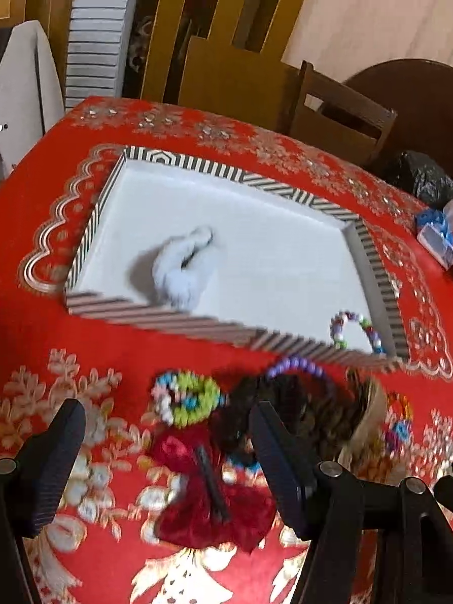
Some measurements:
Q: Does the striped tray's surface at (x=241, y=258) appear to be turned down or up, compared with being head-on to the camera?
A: Up.
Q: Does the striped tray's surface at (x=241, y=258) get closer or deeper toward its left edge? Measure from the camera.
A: Closer.
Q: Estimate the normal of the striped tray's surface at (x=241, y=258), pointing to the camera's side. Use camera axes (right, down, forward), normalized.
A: x=0.33, y=-0.55, z=-0.77
